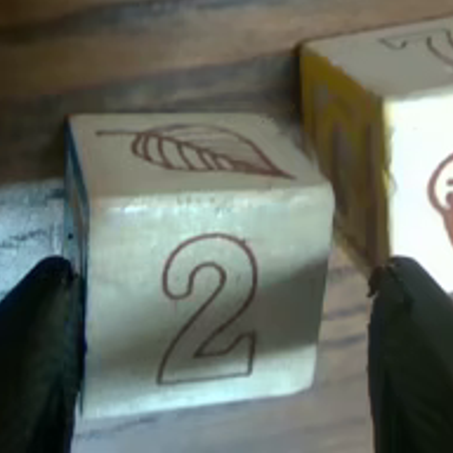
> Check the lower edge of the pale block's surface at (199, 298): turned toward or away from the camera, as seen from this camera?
Away from the camera
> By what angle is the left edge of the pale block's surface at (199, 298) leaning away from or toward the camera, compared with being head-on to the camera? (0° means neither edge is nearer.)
15 degrees toward the camera
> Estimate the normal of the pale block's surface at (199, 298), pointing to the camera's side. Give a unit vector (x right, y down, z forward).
(0.26, 0.40, -0.88)
